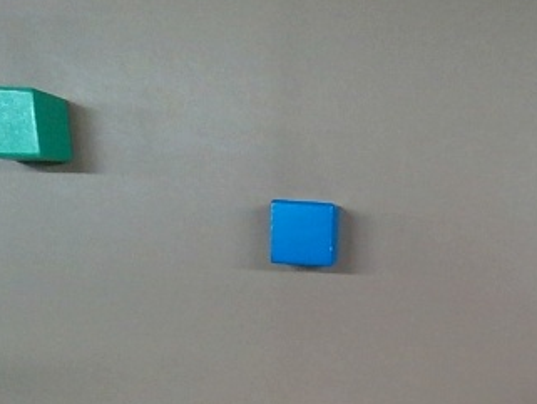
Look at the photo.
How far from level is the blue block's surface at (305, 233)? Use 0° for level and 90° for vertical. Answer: 5°
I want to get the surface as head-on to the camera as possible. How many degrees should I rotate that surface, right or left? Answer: turn it right by 4°
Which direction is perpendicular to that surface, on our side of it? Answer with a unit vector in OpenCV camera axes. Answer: x=-0.12, y=-0.03, z=-0.99
